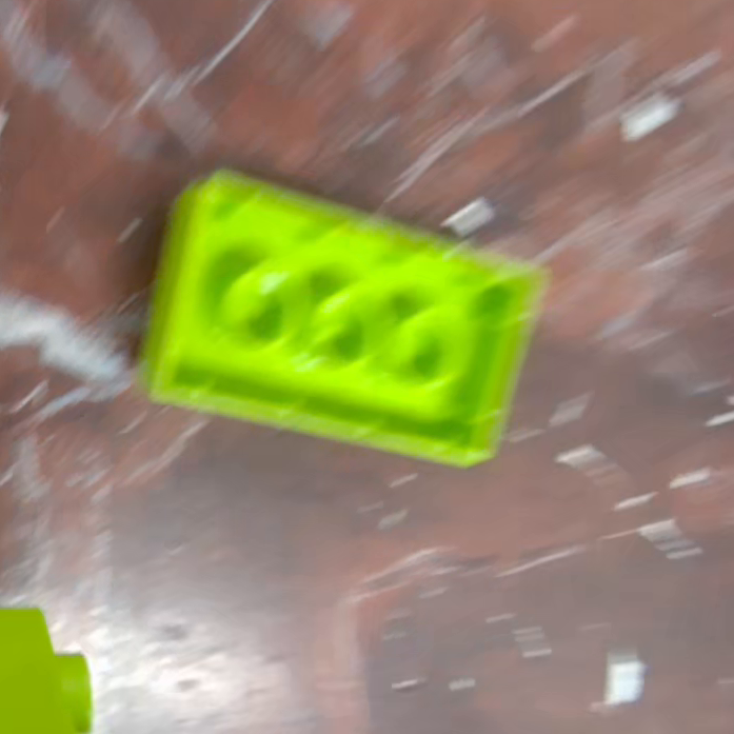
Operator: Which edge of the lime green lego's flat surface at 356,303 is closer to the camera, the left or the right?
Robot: Left.
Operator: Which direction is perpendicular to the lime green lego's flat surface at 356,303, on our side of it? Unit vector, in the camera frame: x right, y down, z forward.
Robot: x=0.58, y=0.23, z=-0.78
